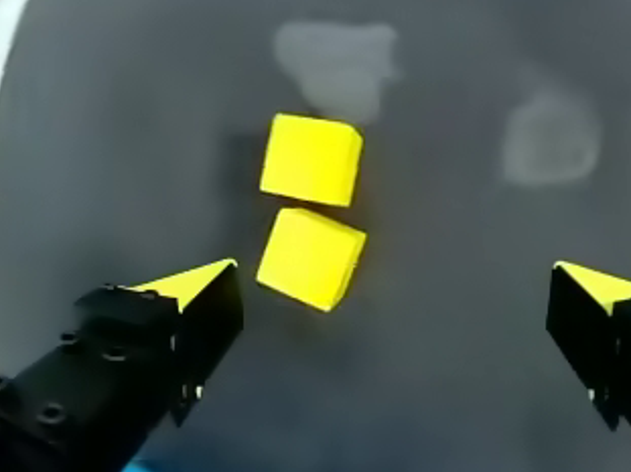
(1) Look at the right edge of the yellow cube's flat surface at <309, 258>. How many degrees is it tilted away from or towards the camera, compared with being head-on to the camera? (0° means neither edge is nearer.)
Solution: 12 deg towards the camera.
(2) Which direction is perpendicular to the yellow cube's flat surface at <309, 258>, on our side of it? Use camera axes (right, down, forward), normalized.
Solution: (-0.19, 0.07, -0.98)
